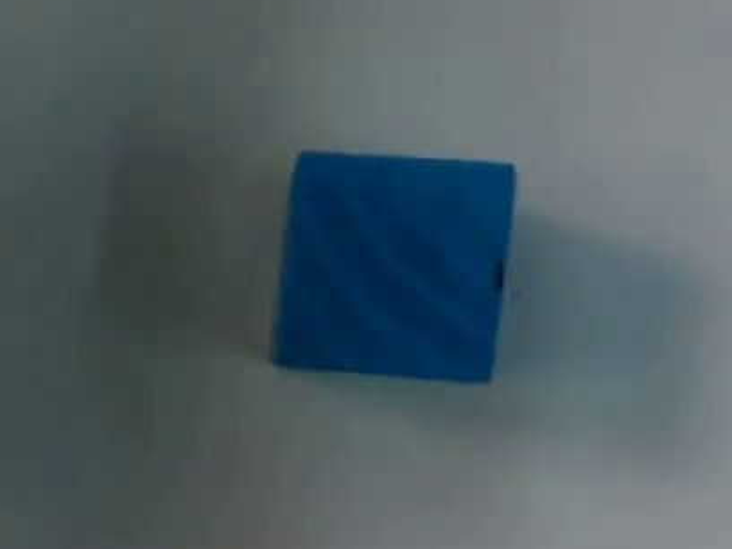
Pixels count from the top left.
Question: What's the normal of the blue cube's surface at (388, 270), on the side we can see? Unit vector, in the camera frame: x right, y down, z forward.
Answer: x=0.12, y=-0.12, z=-0.99

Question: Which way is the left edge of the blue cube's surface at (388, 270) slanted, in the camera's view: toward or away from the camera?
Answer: Toward the camera

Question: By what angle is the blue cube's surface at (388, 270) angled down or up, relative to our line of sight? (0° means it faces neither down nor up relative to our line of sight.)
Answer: 7 deg up

